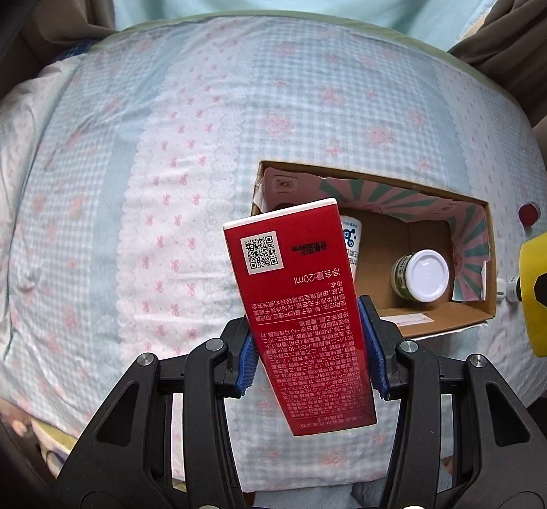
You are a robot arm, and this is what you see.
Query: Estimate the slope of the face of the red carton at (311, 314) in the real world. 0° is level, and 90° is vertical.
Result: 16 degrees.
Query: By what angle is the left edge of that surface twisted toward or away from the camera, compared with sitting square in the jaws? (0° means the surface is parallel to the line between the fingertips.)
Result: 1 degree away from the camera.
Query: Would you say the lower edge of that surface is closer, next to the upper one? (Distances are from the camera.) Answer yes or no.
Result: No.
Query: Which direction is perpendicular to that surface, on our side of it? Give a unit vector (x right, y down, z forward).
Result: [-0.16, 0.11, -0.98]
